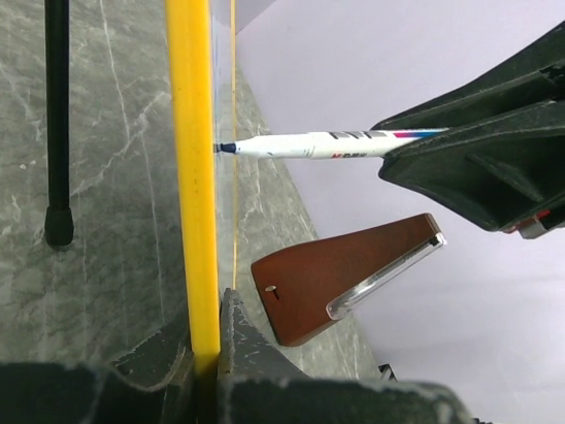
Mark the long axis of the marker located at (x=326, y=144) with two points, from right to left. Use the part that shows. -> (x=446, y=137) and (x=219, y=151)
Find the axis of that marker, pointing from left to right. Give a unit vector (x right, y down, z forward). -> (0.94, -0.09, 0.34)
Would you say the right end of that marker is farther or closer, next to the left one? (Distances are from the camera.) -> Farther.
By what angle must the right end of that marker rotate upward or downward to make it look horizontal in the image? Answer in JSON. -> {"turn": "down", "degrees": 4}
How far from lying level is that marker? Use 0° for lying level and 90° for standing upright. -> 43 degrees.
